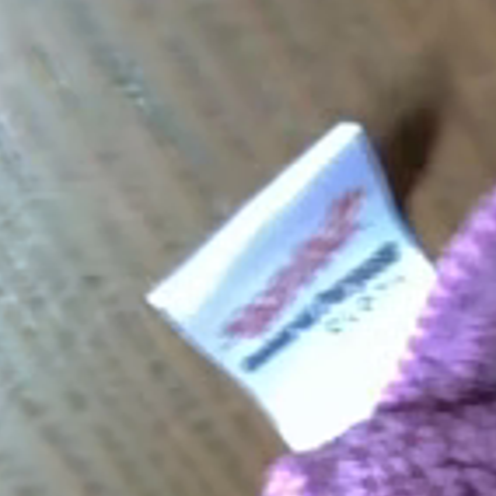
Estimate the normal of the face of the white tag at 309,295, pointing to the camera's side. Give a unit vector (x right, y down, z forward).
x=-0.08, y=0.20, z=-0.98

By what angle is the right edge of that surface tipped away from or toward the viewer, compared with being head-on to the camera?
toward the viewer by 2°

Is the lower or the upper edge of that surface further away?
the lower edge

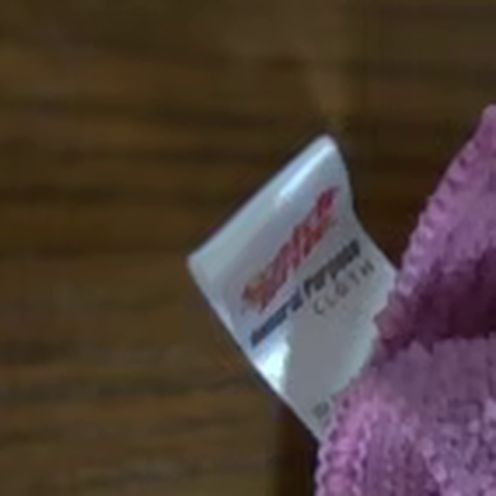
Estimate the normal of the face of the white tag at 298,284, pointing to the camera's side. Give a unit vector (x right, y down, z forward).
x=0.14, y=0.04, z=-0.99

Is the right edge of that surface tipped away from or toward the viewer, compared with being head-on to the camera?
away from the viewer

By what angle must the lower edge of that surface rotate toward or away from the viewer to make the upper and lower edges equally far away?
turn it toward the viewer by 4°

